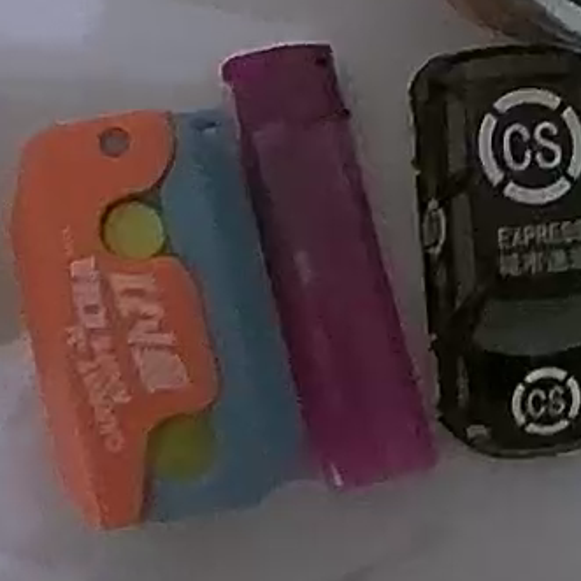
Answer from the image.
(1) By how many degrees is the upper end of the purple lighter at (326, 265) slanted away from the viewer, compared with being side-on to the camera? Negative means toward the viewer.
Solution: 5
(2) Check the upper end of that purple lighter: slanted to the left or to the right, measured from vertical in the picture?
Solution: left
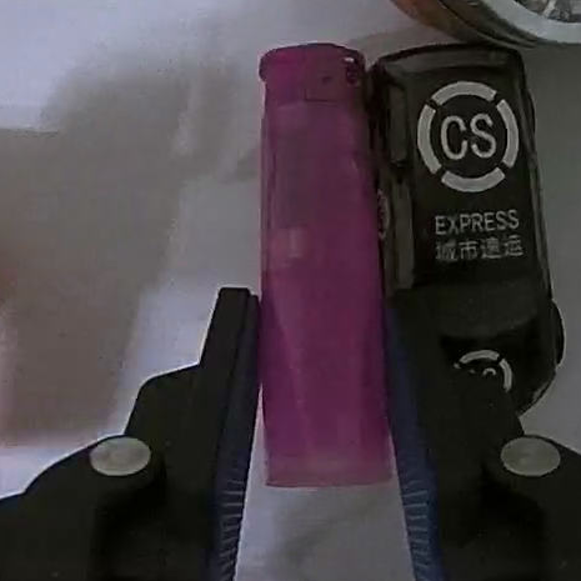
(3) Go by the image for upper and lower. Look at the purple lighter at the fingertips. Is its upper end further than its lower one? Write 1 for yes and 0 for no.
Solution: 1
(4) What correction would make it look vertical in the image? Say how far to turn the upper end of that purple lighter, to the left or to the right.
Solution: turn it 2° right
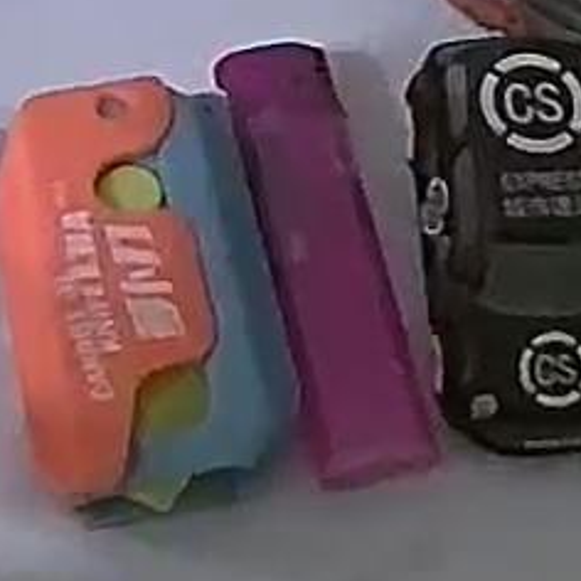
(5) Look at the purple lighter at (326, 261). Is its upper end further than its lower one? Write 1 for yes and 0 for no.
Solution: 1
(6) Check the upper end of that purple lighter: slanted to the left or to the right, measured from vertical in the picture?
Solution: left
